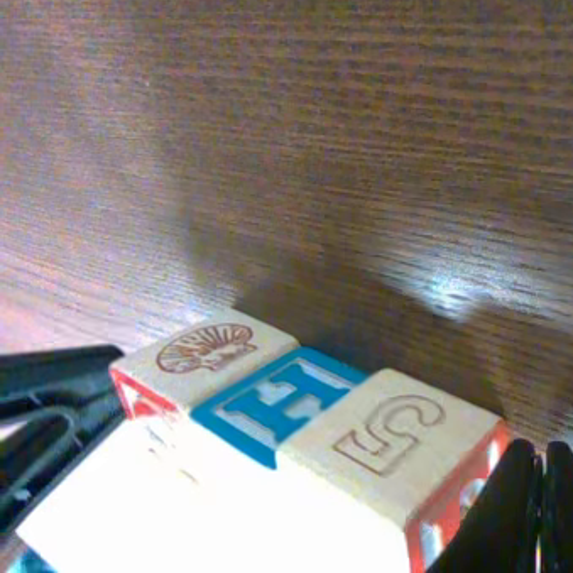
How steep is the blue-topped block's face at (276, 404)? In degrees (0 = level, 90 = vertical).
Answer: 89°.
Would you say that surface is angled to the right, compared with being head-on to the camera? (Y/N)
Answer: N
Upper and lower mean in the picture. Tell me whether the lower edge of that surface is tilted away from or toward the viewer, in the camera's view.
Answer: Toward the viewer.
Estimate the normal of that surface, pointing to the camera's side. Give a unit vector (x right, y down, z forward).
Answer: [-0.16, -0.90, -0.41]
